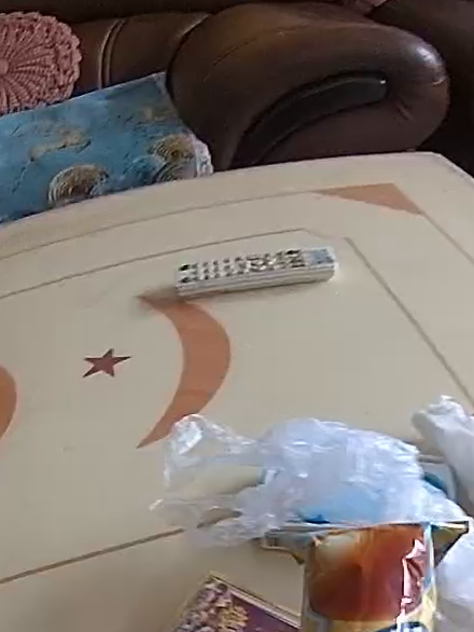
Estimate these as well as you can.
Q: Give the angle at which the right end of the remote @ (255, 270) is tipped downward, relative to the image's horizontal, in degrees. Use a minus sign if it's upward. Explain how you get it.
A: Ends: right (336, 261); left (174, 283)
Result: -7
